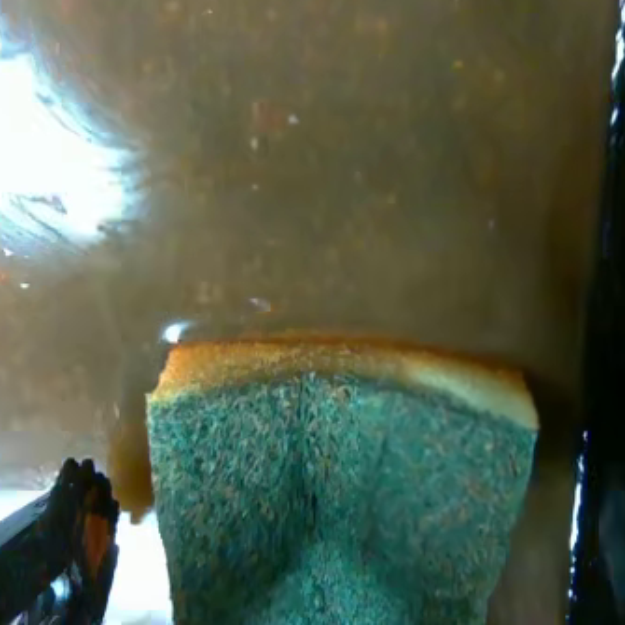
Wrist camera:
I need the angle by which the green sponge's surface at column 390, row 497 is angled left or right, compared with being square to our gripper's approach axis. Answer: left by 3°
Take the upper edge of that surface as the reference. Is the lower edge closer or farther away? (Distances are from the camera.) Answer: farther away
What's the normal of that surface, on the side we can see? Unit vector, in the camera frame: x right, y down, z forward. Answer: x=-0.12, y=0.29, z=-0.95
